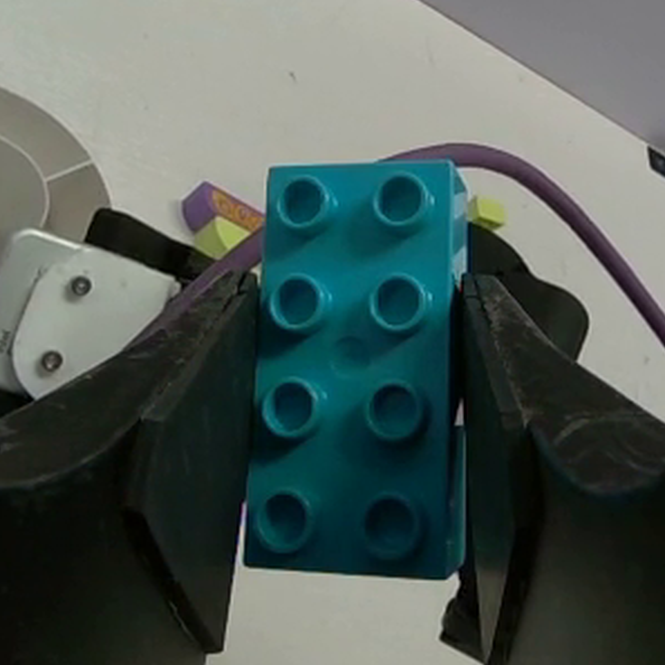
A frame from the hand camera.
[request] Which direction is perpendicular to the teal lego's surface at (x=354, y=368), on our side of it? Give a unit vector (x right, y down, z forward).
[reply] x=-0.22, y=-0.17, z=-0.96
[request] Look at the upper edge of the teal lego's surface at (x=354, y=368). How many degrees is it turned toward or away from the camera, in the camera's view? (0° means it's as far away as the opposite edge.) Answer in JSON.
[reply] {"direction": "away", "degrees": 8}
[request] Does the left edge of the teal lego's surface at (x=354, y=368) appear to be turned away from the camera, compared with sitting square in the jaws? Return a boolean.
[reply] true
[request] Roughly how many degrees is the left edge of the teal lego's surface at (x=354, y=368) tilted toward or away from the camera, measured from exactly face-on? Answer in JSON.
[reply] {"direction": "away", "degrees": 11}
